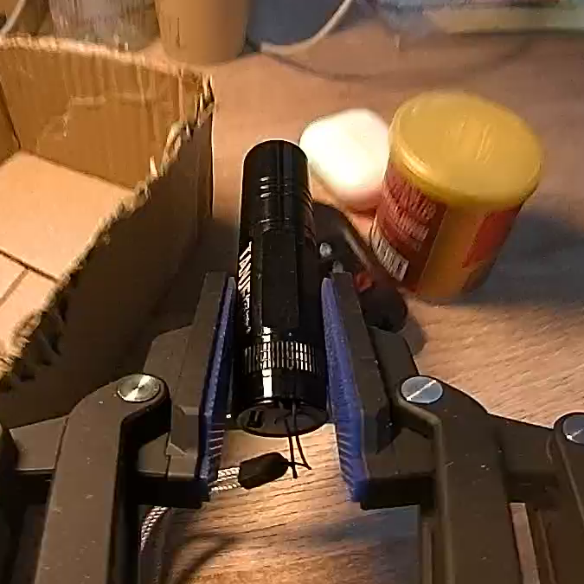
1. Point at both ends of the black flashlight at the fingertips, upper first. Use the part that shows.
x=281, y=140 and x=280, y=436
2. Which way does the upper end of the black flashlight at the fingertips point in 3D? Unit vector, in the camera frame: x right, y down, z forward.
x=-0.01, y=-0.78, z=0.62
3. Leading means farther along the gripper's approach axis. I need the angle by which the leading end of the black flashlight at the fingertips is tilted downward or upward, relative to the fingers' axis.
Upward by 21 degrees.
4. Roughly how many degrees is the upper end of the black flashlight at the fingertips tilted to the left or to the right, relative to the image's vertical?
0 degrees.
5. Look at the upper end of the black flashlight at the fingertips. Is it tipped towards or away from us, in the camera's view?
Away from us.
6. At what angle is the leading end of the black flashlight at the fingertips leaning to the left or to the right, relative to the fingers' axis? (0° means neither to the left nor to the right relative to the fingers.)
To the right by 1 degree.
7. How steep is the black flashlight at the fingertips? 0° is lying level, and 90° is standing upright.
5 degrees.
